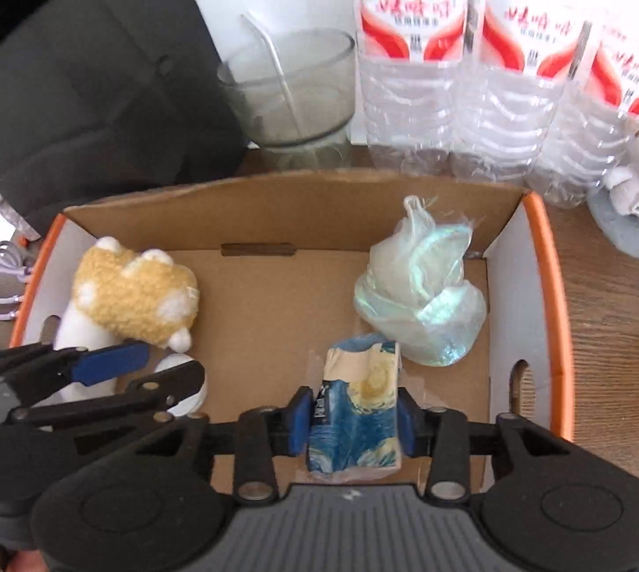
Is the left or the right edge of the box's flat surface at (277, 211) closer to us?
Right

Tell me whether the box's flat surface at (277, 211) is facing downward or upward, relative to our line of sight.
Down

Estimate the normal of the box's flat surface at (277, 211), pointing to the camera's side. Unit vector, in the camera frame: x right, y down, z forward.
[-0.15, 0.89, -0.43]

